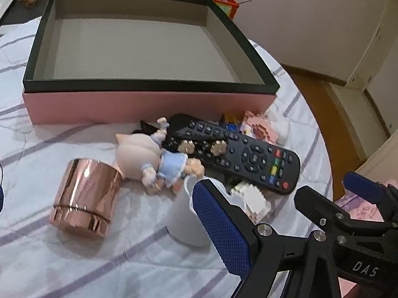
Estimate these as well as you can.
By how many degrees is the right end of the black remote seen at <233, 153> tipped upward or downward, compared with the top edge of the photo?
down by 24°
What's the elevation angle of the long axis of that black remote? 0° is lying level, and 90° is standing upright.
10°
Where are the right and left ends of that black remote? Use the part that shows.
<297, 182> and <166, 125>
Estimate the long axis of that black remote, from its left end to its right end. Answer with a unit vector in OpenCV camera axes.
x=0.92, y=0.39, z=-0.02
